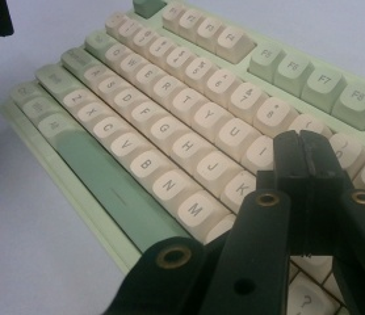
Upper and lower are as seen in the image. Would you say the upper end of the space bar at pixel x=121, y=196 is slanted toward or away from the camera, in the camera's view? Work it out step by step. Ends: upper x=66, y=131; lower x=171, y=253
Axis, lower to upper (right, down, forward): [-0.56, -0.52, 0.65]
Result: away
